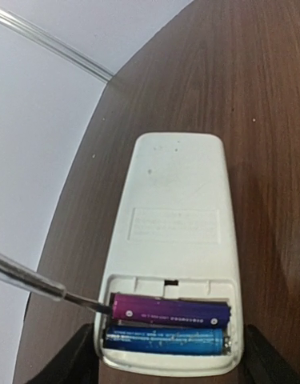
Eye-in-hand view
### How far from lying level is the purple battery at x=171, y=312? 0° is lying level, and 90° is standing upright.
48 degrees.

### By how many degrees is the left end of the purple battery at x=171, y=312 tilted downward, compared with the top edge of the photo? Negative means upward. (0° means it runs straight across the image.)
-5

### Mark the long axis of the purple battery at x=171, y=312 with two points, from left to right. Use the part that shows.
x=112, y=306 and x=229, y=316

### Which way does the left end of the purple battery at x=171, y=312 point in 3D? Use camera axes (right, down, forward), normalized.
(-0.99, -0.06, 0.13)

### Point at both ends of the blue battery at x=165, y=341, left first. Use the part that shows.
x=105, y=335 and x=226, y=342

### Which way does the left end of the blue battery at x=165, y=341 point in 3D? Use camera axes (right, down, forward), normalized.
(-0.99, -0.04, 0.10)

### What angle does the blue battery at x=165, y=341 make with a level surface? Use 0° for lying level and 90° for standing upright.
48 degrees.

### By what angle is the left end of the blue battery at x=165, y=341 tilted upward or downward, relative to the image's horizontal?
3 degrees upward.

